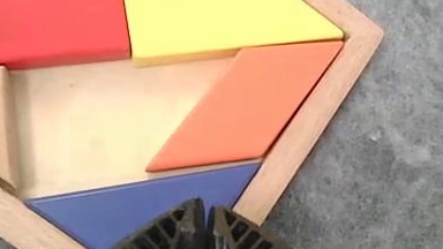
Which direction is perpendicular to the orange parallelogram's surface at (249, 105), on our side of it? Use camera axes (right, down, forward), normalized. x=0.15, y=-0.19, z=-0.97
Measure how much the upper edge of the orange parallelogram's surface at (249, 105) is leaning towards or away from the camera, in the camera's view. 13° away from the camera.
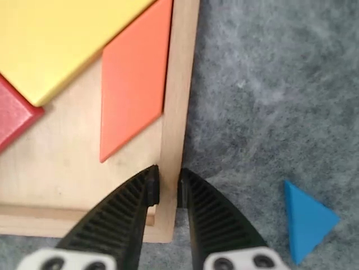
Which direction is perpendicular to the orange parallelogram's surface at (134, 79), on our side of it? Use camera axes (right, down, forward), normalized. x=0.00, y=0.26, z=-0.97
